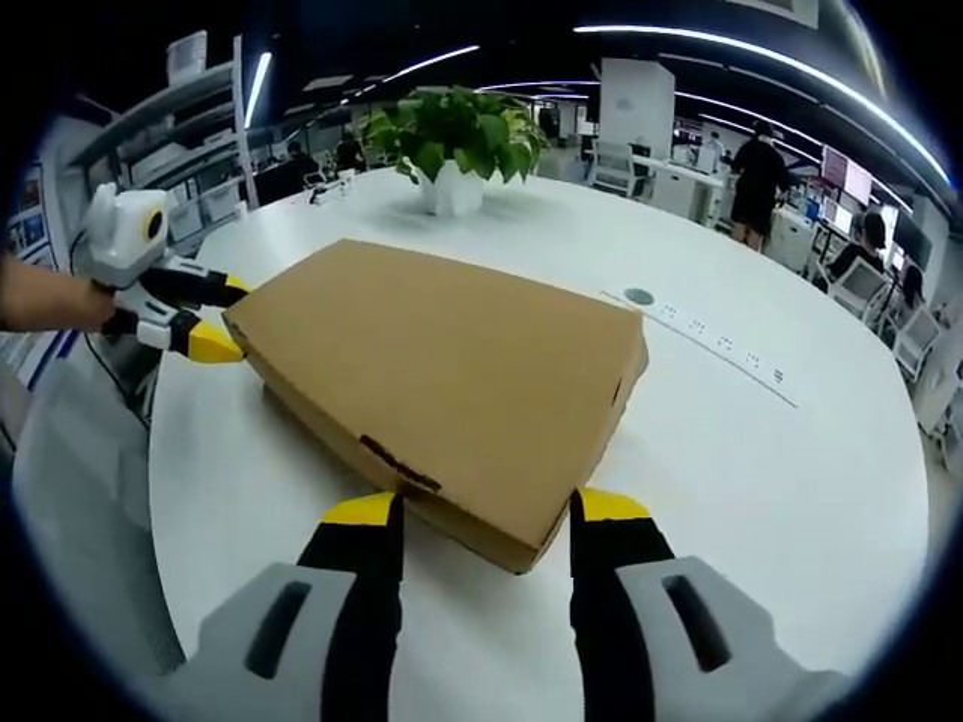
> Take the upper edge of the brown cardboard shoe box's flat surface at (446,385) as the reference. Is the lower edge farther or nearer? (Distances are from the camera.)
nearer
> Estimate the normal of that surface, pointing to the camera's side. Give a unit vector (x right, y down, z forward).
x=-0.04, y=-0.73, z=-0.68
